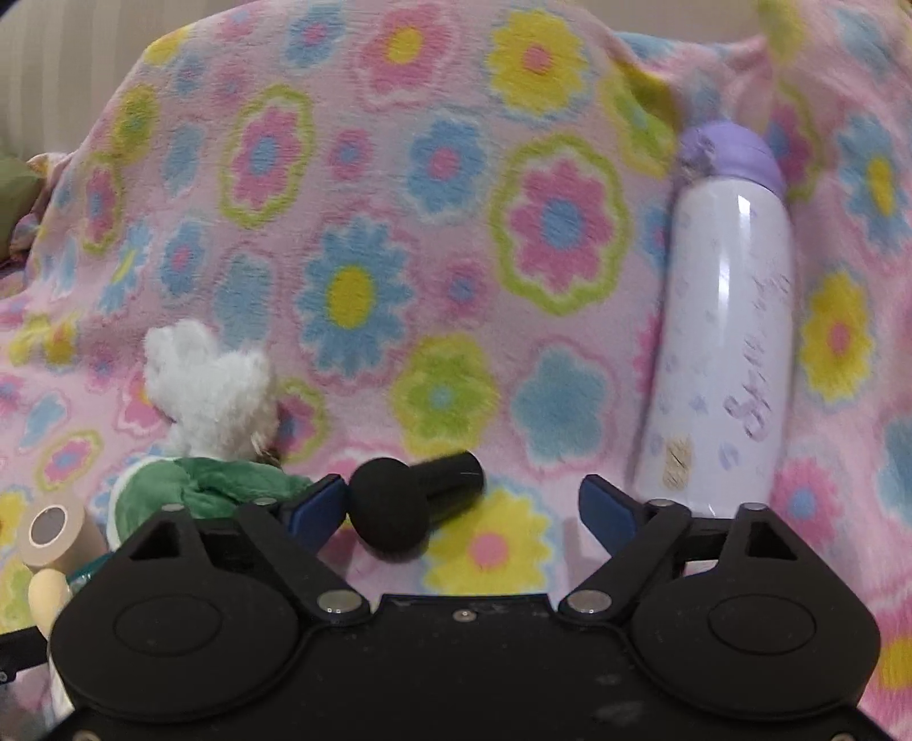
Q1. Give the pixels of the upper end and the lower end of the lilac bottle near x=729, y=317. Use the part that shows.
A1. x=727, y=119 and x=693, y=513

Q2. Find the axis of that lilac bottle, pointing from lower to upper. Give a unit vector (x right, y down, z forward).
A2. x=0.25, y=-0.96, z=0.11

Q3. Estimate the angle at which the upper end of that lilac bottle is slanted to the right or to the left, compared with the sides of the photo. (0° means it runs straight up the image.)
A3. to the right by 5°

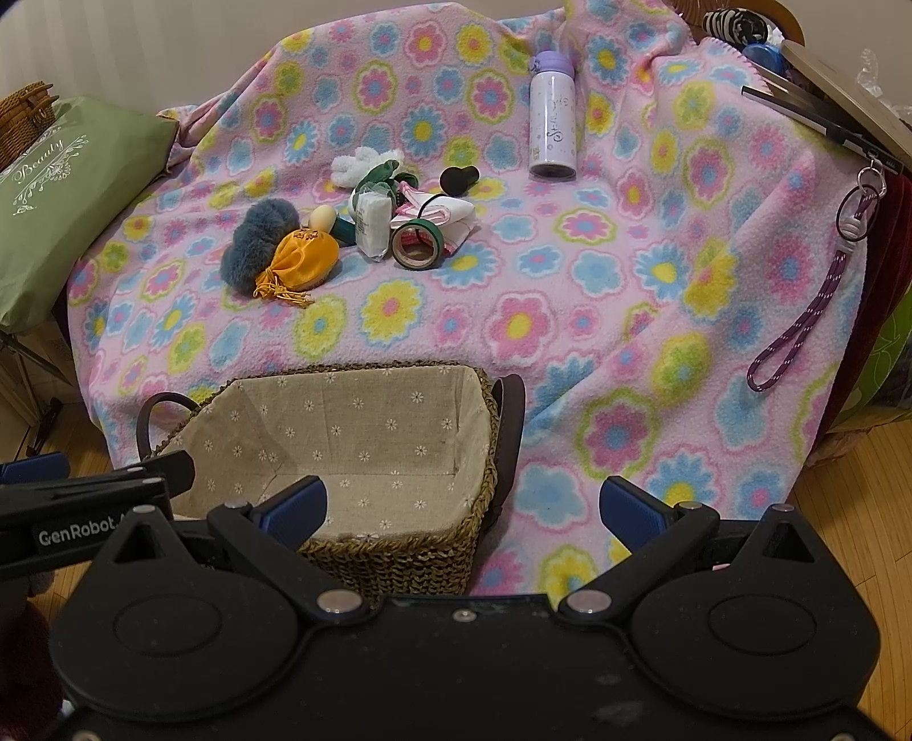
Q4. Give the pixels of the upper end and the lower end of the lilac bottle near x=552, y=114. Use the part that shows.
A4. x=551, y=50 and x=552, y=180

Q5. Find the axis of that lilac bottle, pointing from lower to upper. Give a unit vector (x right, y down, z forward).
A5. x=0.04, y=-0.99, z=-0.13

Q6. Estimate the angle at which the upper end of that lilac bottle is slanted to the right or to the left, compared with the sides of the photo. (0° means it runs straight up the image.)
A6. to the left by 1°

